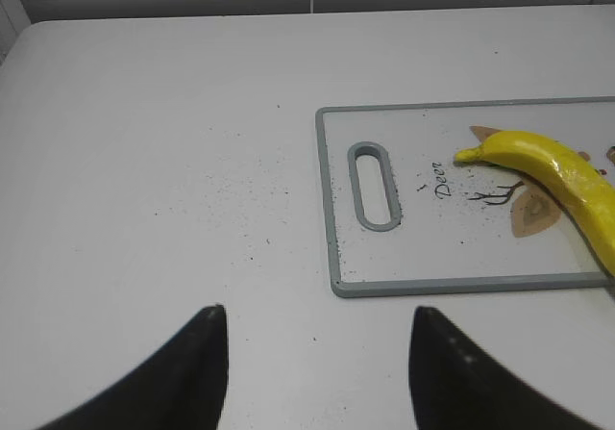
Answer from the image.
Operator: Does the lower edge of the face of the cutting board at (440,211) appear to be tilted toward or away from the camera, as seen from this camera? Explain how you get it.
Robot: Normal (right, down, forward): x=-0.01, y=-0.62, z=-0.78
Result: toward
